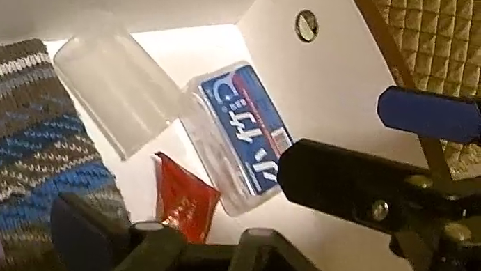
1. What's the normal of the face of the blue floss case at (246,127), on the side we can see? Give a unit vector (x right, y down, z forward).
[0.54, -0.40, -0.74]
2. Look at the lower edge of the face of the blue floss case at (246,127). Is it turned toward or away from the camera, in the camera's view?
toward the camera
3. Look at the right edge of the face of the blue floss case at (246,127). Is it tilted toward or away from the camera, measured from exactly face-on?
away from the camera
